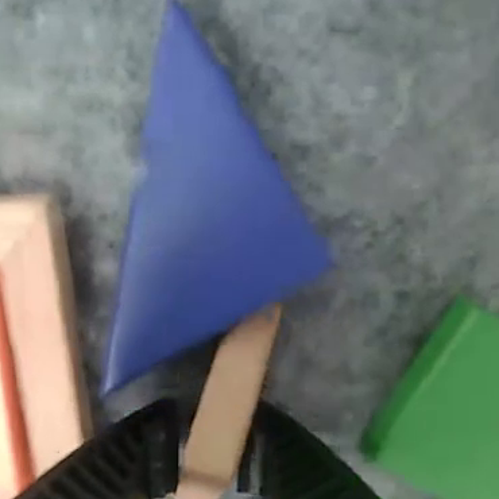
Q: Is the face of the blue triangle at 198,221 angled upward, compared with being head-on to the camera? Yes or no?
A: no
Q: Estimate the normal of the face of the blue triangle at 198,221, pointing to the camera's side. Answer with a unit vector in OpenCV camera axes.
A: (0.00, 0.23, -0.97)
